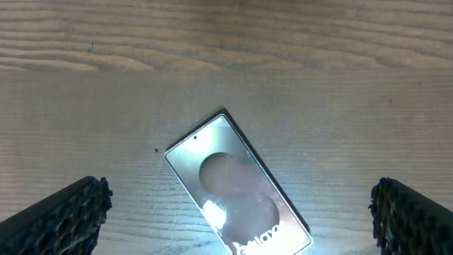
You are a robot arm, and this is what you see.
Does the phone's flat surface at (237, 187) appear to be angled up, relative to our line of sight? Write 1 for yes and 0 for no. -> 0
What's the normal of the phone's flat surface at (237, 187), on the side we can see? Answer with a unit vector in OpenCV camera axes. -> (-0.05, 0.12, -0.99)
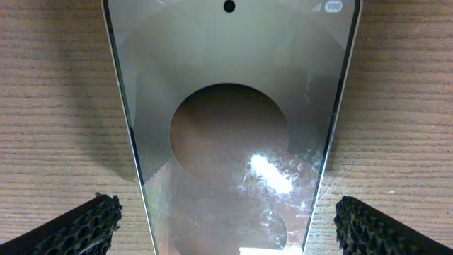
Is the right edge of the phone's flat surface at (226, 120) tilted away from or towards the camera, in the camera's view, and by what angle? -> towards by 4°
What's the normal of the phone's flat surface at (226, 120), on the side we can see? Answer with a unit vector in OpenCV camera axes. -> (-0.06, 0.40, -0.92)
